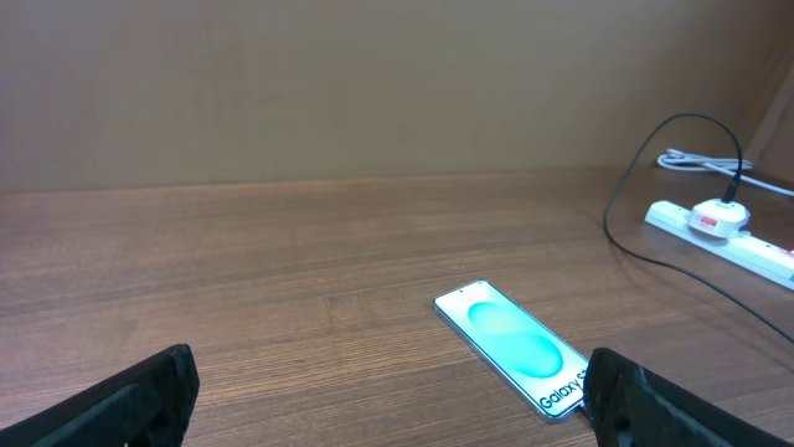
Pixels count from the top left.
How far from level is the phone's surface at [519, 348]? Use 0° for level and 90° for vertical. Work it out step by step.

Normal (right, down, forward): [0.04, -0.86, -0.51]
Up: [0.08, -0.87, -0.49]
Result: 3°

